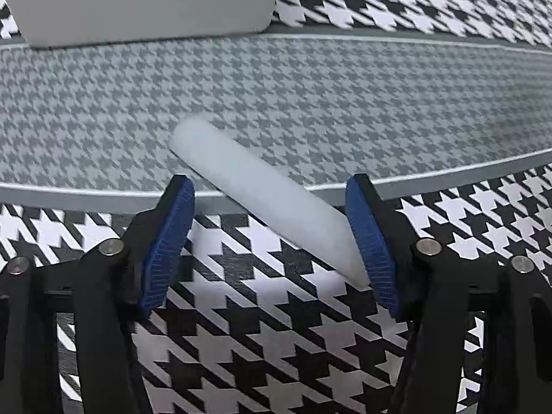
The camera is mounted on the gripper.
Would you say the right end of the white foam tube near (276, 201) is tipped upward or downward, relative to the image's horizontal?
Down
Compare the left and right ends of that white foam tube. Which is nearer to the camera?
Right
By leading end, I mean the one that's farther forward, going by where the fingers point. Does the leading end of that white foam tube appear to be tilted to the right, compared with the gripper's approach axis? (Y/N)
N
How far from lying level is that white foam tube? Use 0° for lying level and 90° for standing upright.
1 degree
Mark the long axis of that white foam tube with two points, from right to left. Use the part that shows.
(378, 272) and (179, 123)
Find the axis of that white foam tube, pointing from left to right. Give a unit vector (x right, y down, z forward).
[0.79, 0.60, -0.14]
